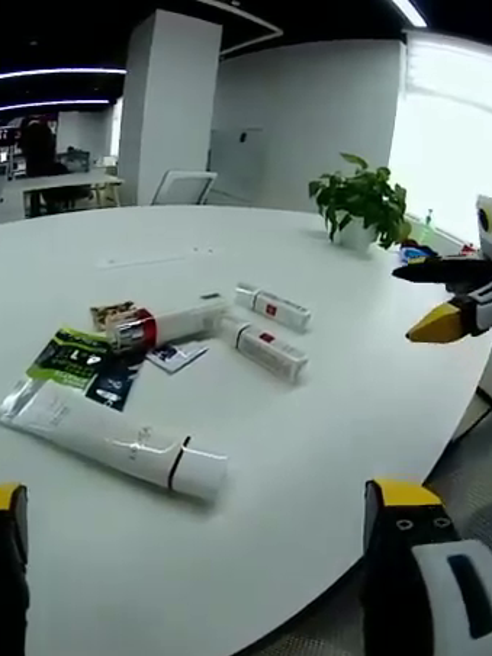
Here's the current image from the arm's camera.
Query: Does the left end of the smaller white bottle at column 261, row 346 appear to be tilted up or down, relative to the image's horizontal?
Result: up
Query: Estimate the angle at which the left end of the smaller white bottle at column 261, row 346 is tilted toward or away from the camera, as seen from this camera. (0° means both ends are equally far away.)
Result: 21° away from the camera
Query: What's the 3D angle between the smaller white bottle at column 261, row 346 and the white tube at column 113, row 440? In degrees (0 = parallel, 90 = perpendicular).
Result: 20°
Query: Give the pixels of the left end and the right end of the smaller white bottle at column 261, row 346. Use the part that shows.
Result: column 219, row 323 and column 302, row 370
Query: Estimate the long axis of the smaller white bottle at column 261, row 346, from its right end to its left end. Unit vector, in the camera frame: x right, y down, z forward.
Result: x=-0.80, y=-0.43, z=0.41
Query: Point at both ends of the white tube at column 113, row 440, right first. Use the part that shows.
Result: column 222, row 482 and column 10, row 388
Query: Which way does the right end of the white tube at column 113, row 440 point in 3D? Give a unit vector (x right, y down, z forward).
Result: x=0.96, y=0.20, z=-0.19
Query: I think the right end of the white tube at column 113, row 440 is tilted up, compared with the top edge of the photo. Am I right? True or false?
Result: false
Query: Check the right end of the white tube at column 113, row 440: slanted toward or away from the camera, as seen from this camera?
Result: toward the camera
